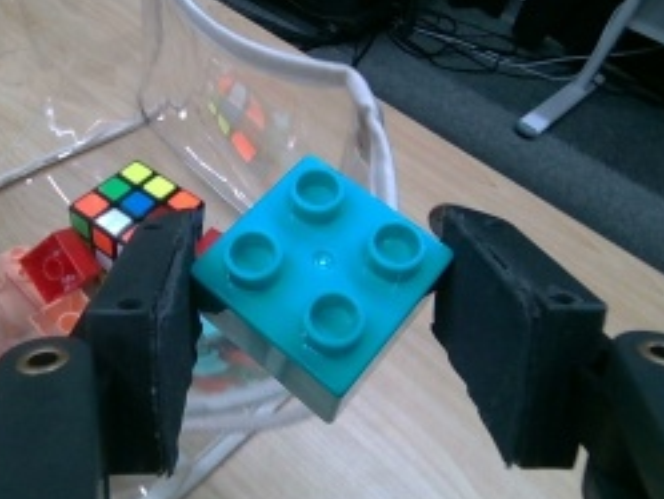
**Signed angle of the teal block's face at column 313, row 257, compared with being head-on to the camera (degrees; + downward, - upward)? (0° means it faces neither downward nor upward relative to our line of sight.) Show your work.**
Normal (right, down, forward): (0.07, -0.46, -0.89)
Result: -26

